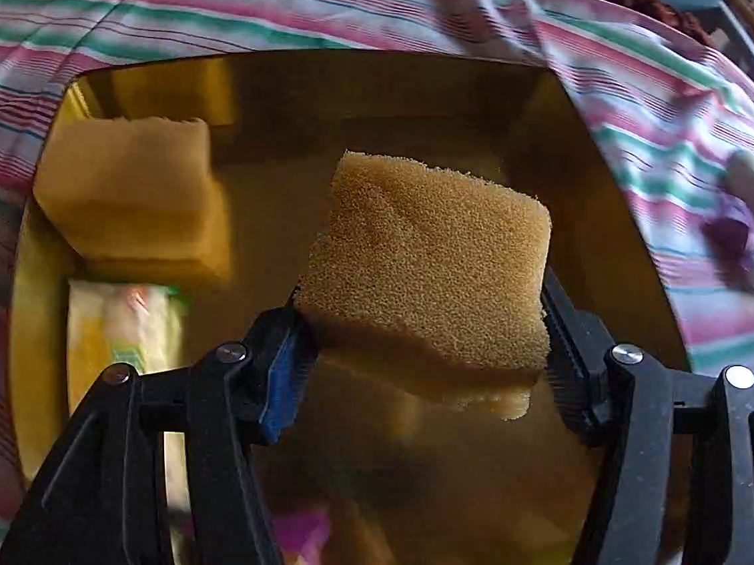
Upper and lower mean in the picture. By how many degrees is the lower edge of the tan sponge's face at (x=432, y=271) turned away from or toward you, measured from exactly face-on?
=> toward me by 23°
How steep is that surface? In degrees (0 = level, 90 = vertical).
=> 15°
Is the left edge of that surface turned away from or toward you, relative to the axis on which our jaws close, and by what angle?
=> 0°
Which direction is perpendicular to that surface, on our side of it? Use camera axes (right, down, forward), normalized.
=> (-0.08, -0.37, -0.93)
